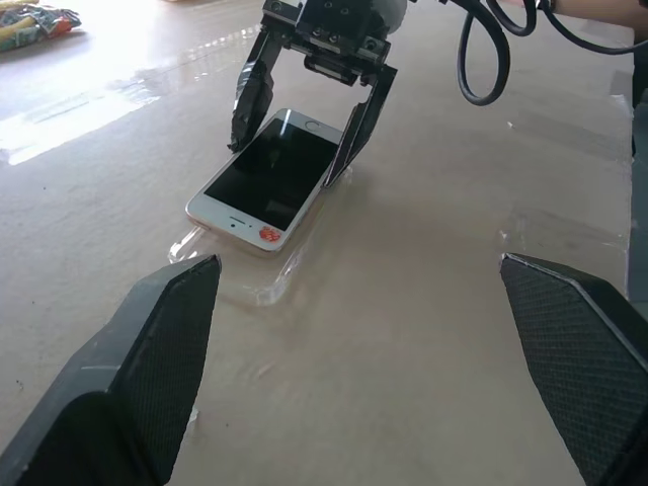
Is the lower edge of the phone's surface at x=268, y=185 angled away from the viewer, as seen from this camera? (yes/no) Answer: no
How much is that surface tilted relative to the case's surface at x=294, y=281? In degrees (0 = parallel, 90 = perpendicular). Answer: 4°
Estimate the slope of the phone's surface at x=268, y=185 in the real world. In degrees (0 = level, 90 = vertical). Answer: 3°
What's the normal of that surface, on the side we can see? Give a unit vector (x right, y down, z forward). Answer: [0.10, -0.64, -0.76]
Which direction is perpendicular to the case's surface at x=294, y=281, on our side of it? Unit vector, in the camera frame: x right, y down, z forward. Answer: [0.09, -0.69, -0.72]
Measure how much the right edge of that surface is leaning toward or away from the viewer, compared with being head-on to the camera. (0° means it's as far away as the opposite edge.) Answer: 2° away
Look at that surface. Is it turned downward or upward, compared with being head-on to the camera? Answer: up
